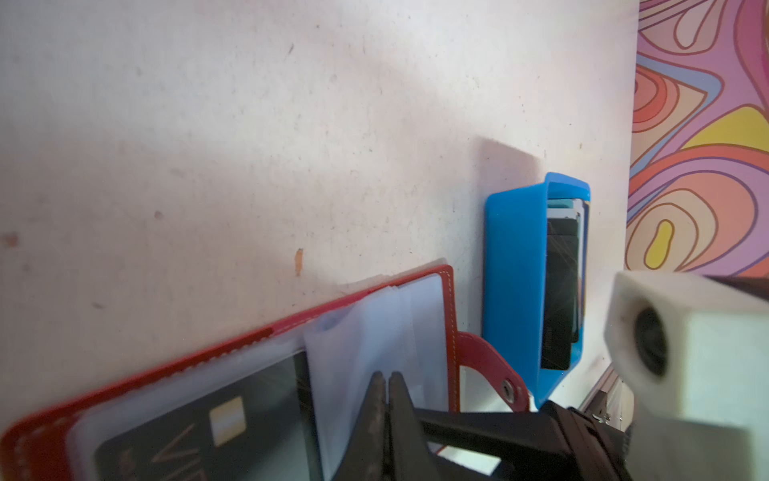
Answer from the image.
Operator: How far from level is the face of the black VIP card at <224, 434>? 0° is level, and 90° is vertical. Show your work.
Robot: Normal (right, down, forward): (0.63, 0.01, -0.77)
Up: (0.64, 0.06, -0.76)
Result: 3°
